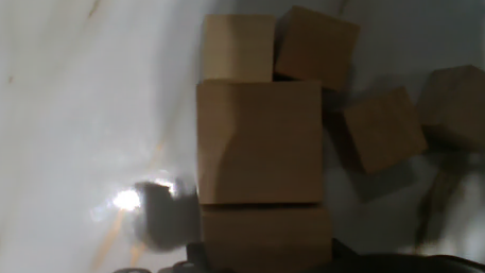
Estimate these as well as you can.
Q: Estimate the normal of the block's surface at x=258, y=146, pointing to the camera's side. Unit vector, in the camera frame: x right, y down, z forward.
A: [0.12, -0.03, -0.99]
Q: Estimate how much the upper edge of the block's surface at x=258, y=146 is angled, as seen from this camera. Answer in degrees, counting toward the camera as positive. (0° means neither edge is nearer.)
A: -1
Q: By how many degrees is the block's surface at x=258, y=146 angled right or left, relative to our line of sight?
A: 9° right
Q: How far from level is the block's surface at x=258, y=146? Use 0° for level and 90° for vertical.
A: 4°
